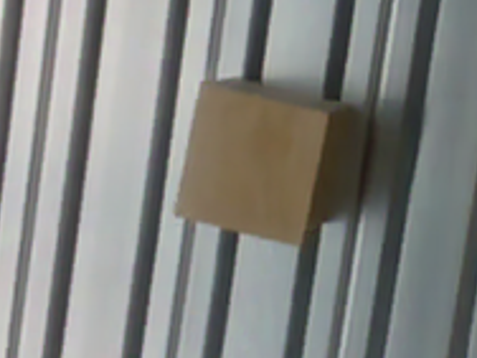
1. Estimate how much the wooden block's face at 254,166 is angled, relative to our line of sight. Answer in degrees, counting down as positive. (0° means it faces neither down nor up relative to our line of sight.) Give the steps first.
Normal (right, down, forward): (-0.26, 0.11, -0.96)
Result: 6
